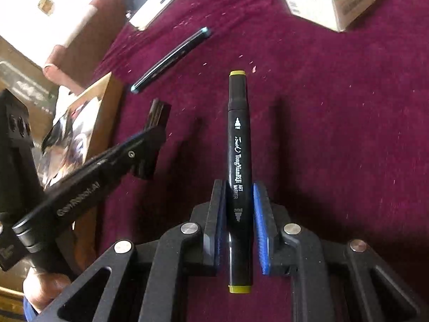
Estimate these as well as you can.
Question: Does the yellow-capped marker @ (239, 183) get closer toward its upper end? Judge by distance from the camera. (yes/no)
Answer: no

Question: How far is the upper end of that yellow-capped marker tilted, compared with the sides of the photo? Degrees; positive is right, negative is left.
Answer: -1

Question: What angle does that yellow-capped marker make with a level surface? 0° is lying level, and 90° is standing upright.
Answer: 2 deg

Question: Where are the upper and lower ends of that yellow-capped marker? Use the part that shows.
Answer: (237, 70) and (241, 293)

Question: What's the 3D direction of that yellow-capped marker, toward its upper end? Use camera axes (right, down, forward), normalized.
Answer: x=0.03, y=-0.95, z=0.30

